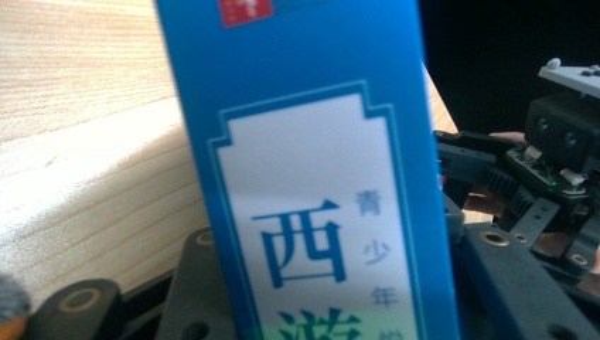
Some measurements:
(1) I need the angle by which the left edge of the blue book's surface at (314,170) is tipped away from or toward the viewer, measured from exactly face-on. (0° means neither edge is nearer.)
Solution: Away from the viewer by 2°.
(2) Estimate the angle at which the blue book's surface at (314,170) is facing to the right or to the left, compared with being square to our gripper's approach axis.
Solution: To the left by 5°.
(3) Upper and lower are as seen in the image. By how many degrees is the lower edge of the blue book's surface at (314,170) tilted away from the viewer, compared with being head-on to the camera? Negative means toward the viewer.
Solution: 14
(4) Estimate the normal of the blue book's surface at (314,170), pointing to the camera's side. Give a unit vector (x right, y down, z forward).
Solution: x=-0.08, y=0.23, z=-0.97
